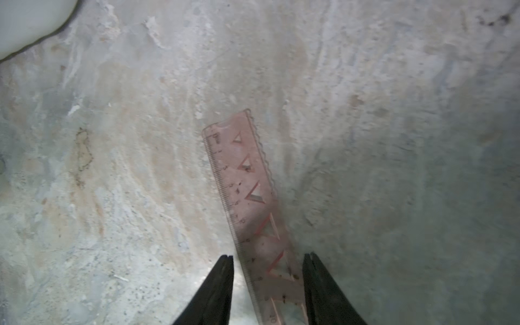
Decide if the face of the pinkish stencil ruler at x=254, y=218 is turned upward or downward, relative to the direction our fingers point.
Up
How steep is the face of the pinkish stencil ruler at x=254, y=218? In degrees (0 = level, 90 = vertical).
1°
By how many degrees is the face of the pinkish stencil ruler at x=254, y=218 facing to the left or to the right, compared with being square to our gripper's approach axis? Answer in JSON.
{"direction": "left", "degrees": 11}
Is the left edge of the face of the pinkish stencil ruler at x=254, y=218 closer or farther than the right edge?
Farther
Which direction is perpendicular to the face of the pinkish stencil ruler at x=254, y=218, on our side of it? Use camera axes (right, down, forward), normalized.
(-0.19, -0.05, -0.98)
